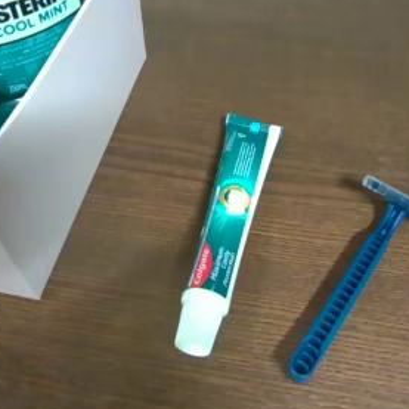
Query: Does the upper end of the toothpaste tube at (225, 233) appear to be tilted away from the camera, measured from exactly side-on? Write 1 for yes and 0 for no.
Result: 1
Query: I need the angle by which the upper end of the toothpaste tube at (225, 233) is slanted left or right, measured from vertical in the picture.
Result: Right by 17 degrees.
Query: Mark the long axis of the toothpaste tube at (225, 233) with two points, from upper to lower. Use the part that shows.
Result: (259, 121) and (188, 354)
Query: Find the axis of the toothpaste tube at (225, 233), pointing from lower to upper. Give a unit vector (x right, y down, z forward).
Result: x=0.27, y=-0.76, z=0.59
